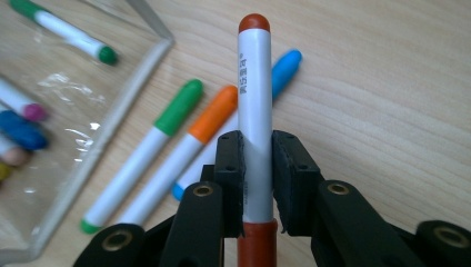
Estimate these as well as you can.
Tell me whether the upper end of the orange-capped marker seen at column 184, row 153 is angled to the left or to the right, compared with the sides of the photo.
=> right
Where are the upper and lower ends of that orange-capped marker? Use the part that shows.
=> column 236, row 88 and column 125, row 227
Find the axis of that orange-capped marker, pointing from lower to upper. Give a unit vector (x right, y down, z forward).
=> x=0.62, y=-0.78, z=0.07
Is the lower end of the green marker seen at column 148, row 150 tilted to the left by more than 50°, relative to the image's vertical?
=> no
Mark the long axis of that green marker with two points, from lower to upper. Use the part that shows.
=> column 86, row 232 and column 200, row 81
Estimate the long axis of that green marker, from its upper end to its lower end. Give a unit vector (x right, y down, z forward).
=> x=-0.58, y=0.81, z=-0.09
